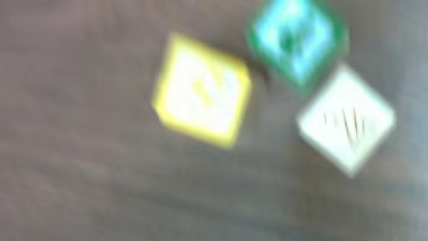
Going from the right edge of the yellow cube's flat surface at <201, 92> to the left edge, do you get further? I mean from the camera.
yes
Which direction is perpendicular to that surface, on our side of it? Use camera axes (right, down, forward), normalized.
[-0.33, 0.02, -0.95]
